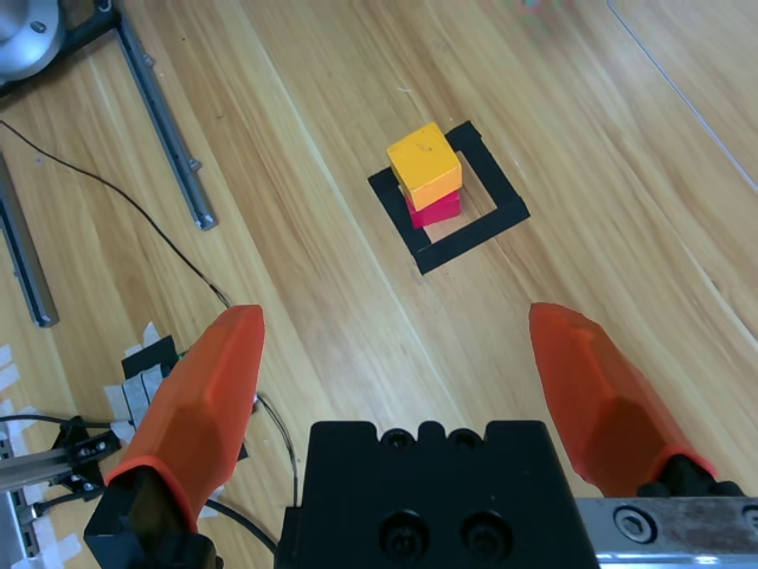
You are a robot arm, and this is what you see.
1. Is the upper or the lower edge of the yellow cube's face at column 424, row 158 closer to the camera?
Lower
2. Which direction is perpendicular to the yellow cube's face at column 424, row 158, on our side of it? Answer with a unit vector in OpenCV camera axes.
[-0.19, -0.18, -0.96]
